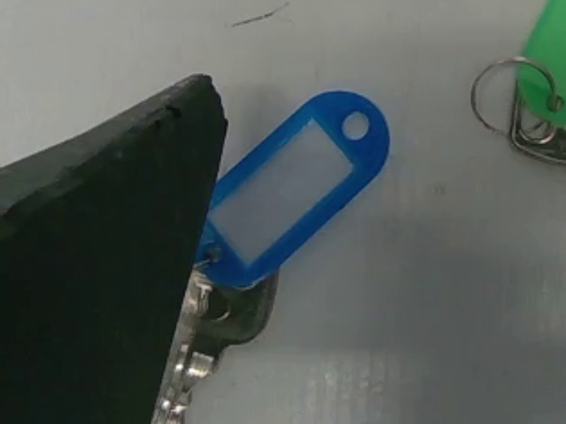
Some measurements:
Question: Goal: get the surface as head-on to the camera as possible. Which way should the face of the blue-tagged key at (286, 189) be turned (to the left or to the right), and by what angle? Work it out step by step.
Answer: Normal (right, down, forward): x=-0.27, y=-0.08, z=-0.96
Result: turn it right by 16°

